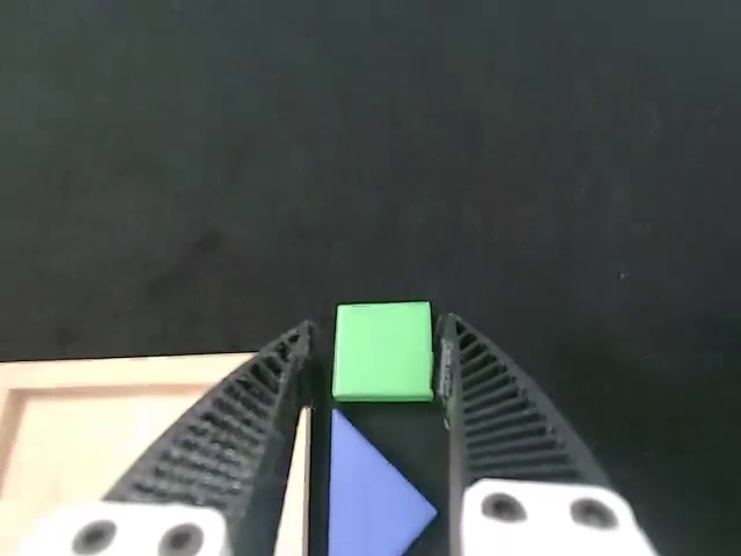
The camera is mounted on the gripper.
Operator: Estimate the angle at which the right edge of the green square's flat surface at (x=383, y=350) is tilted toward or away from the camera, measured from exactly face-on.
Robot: 5° toward
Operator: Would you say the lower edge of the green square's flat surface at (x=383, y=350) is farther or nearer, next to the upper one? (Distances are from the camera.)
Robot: nearer
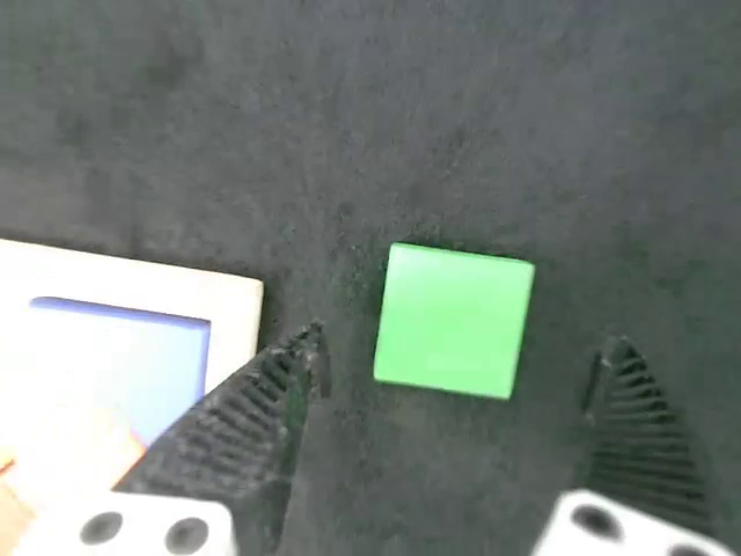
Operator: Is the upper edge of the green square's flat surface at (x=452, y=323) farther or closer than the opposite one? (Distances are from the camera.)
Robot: closer
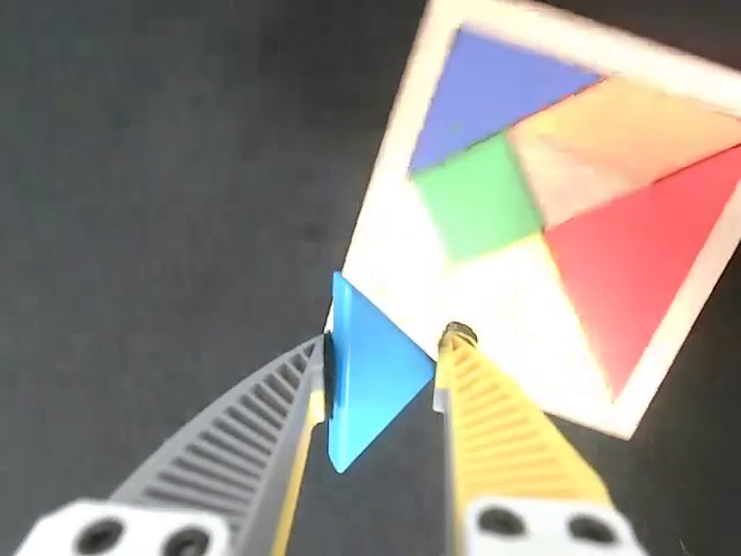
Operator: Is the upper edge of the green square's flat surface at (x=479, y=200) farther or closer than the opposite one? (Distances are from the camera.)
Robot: closer
